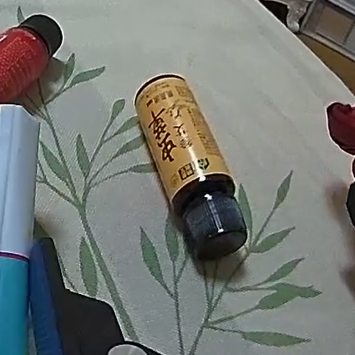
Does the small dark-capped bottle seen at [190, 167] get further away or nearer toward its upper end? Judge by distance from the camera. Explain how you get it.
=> Ends: upper [153, 78]; lower [222, 257]
Axis, lower to upper (right, down, forward): [-0.31, -0.82, 0.48]
Result: Further away.
